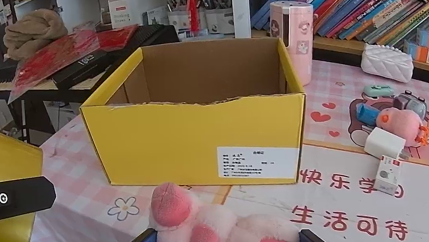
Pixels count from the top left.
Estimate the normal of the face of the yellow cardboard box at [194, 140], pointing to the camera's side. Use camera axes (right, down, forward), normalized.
(-0.09, 0.53, -0.84)

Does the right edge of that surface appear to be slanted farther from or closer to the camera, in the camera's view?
Closer

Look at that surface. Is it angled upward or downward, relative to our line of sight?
Down

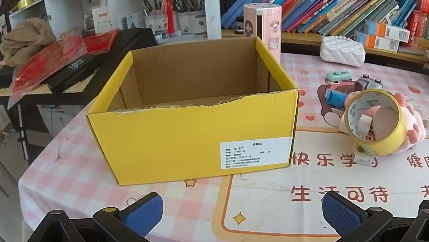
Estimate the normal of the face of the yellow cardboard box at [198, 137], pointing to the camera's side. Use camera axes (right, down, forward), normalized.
(0.07, 0.58, -0.81)

